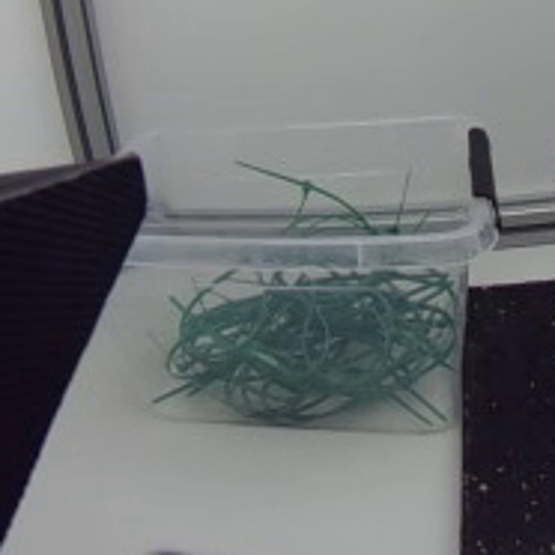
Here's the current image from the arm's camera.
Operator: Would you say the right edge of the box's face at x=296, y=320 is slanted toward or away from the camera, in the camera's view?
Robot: toward
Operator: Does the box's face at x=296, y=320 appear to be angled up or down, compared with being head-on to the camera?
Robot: down
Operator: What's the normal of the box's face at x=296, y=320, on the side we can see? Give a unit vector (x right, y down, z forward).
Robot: x=-0.24, y=0.66, z=-0.71
